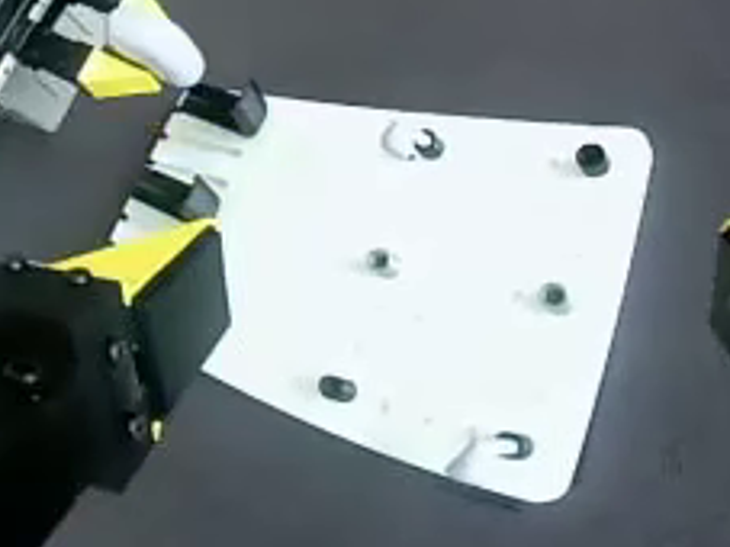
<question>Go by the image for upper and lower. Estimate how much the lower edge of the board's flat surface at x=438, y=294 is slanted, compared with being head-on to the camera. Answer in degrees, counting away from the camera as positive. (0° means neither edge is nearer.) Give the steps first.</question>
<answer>Normal (right, down, forward): [-0.50, -0.31, -0.81]
Result: -18</answer>
